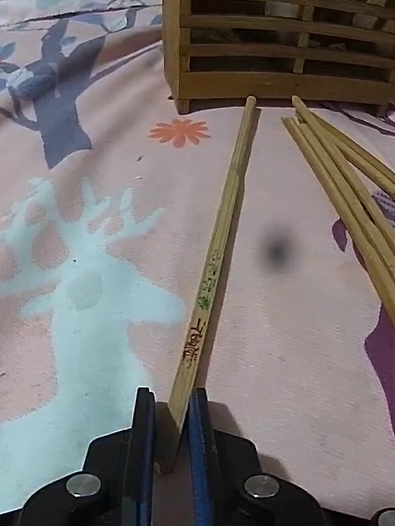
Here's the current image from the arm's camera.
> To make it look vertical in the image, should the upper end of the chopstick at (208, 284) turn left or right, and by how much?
turn it 14° left
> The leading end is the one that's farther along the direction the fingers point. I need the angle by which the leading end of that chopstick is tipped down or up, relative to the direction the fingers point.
39° up
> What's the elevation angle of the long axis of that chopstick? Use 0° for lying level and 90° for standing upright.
0°
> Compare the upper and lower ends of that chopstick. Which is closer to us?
lower
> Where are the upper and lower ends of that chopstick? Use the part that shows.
(253, 96) and (159, 471)
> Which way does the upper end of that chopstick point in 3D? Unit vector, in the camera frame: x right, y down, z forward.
x=0.21, y=-0.74, z=0.63
